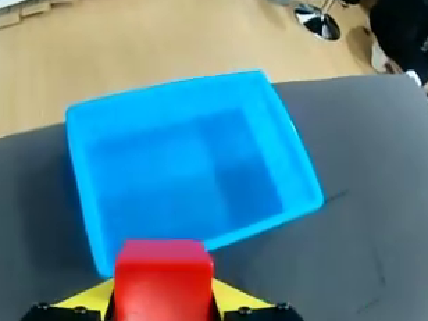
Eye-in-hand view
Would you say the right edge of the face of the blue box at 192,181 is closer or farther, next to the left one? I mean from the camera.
Farther

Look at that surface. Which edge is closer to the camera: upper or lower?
The lower edge

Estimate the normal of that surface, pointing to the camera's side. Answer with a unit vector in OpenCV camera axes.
(0.25, -0.37, -0.90)

